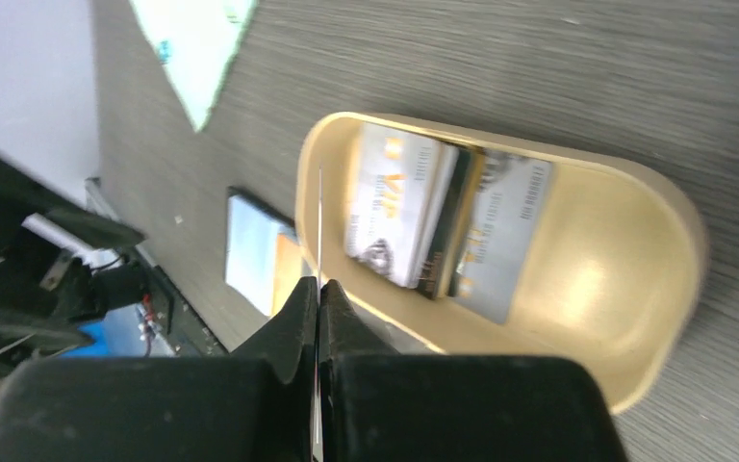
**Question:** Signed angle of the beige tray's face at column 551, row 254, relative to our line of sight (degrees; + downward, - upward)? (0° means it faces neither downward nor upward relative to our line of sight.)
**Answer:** 14

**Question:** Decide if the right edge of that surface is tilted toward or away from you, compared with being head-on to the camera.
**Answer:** toward me

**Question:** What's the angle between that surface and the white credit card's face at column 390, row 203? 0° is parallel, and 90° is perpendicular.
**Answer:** 3°

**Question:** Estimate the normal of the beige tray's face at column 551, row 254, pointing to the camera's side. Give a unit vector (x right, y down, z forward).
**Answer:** x=-0.63, y=0.19, z=-0.76

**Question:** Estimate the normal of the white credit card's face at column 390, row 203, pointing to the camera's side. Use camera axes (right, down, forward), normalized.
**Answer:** x=-0.66, y=0.17, z=-0.73

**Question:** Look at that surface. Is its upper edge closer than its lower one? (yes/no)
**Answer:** yes

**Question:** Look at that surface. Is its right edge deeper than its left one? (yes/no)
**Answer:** no

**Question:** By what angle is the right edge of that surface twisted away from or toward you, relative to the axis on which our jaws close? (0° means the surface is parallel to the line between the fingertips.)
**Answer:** toward me by 47°

